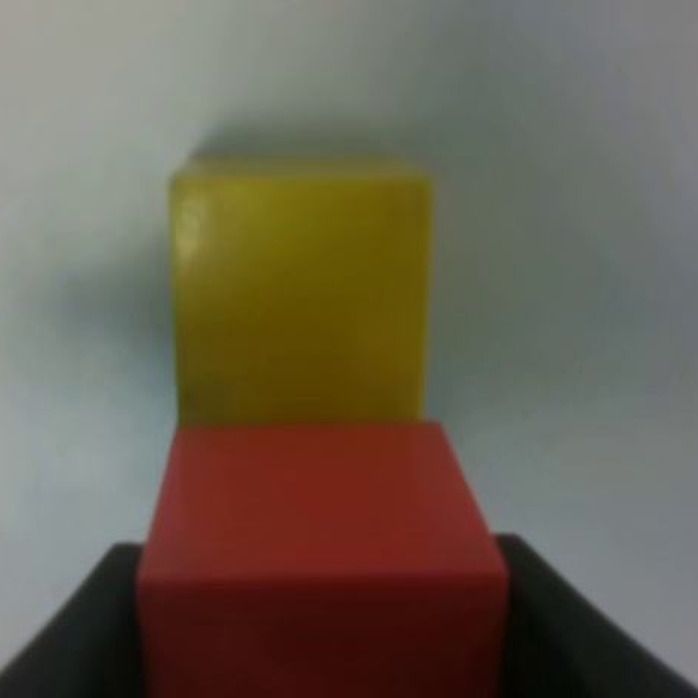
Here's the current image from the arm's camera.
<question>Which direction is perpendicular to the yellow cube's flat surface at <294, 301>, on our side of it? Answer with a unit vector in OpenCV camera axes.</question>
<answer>[0.10, 0.27, -0.96]</answer>
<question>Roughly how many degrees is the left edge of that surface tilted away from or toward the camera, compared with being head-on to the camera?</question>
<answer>toward the camera by 3°</answer>
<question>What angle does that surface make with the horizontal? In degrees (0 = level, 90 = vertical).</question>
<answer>2°</answer>
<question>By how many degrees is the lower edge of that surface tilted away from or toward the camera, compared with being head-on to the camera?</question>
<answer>away from the camera by 12°</answer>
